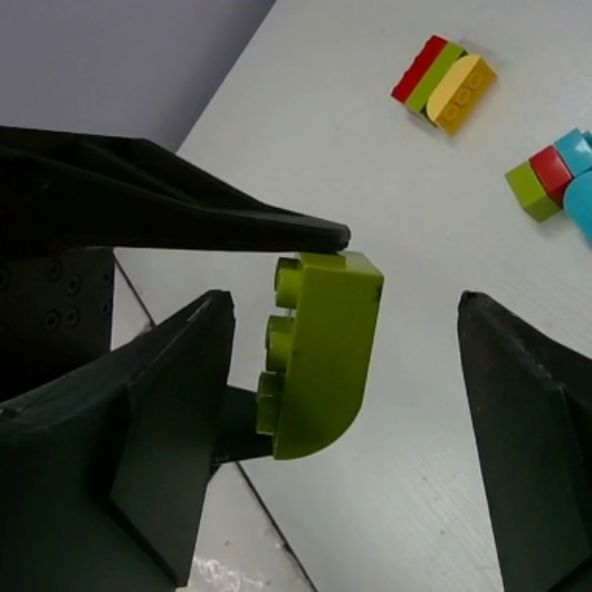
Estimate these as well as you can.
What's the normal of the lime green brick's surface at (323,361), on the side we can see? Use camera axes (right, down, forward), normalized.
x=0.15, y=0.26, z=-0.95
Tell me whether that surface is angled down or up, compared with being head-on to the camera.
down
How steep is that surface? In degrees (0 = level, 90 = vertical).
58 degrees
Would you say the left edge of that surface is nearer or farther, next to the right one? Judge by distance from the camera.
nearer
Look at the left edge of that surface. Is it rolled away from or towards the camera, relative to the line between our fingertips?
towards the camera
